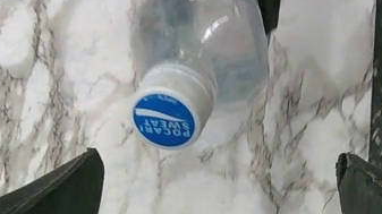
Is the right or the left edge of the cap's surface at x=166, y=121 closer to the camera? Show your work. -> Normal (right, down, forward): (-0.29, 0.50, -0.82)
Result: The right edge
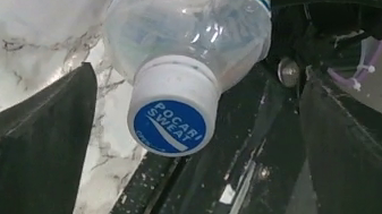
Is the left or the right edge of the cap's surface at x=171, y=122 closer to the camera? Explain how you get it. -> Normal (right, down, forward): (-0.12, 0.59, -0.80)
Result: The right edge
